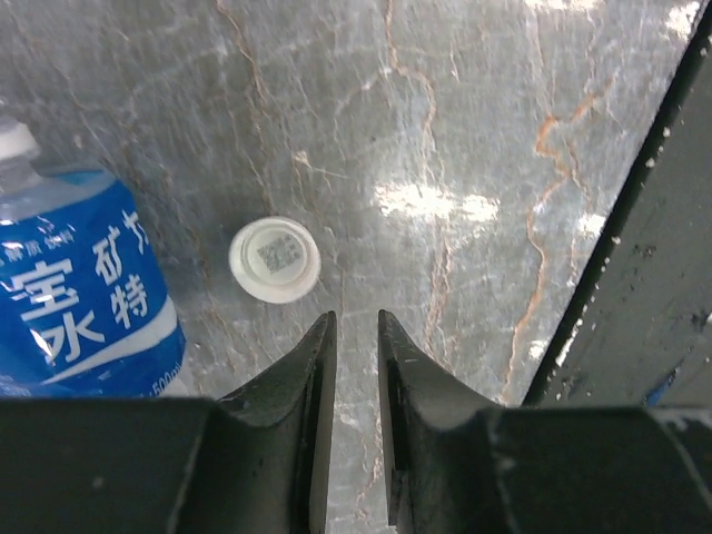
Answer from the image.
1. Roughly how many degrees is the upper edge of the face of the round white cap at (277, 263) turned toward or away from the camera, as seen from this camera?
Toward by 26 degrees.
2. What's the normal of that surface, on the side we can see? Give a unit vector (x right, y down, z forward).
x=0.10, y=0.44, z=-0.89
